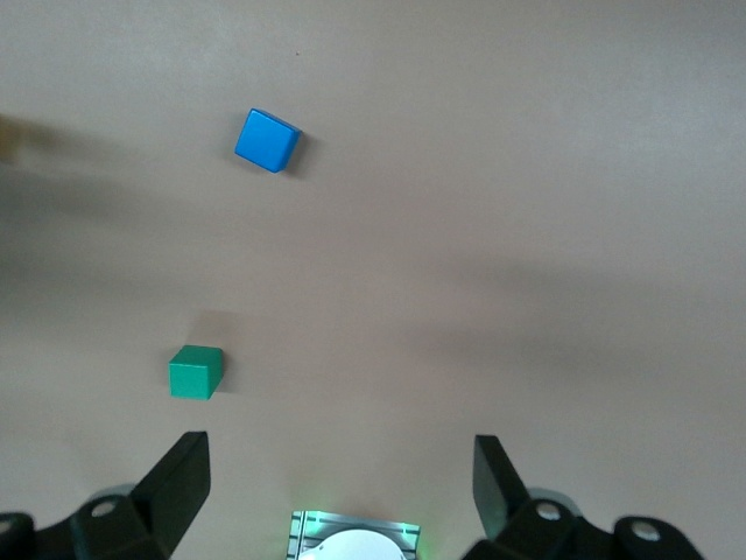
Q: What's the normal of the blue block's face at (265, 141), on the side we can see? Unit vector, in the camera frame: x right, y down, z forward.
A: [0.07, 0.32, -0.95]
